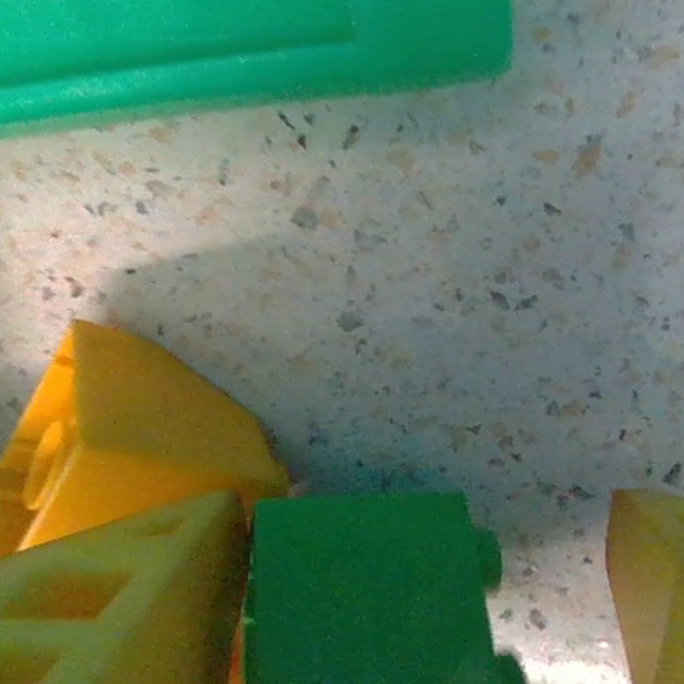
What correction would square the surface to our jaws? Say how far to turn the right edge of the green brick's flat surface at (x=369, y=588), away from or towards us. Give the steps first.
Normal (right, down, forward): x=-0.03, y=-0.60, z=-0.80
Line between the fingertips: x=0.99, y=0.00, z=-0.12
Result: Turn it towards us by 4°
